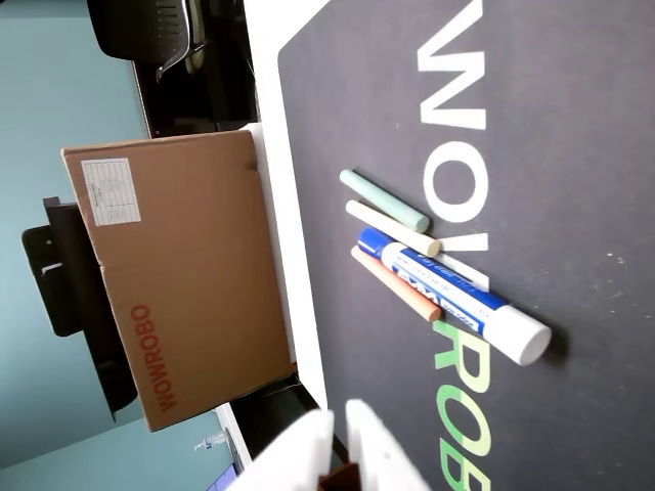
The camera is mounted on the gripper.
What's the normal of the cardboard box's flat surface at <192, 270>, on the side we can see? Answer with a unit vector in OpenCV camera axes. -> x=0.51, y=0.20, z=-0.84
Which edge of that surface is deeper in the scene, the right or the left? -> Right
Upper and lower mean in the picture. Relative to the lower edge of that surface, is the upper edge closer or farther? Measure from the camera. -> Closer
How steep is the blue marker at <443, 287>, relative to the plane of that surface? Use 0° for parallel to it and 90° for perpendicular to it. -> 79 deg
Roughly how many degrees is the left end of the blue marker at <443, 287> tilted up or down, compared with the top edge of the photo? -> Up by 33 deg
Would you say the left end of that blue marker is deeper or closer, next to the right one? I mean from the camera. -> Deeper
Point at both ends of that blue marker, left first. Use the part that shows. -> <361, 233> and <542, 352>
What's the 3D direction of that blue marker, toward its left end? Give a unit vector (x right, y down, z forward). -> x=-0.46, y=-0.38, z=0.80
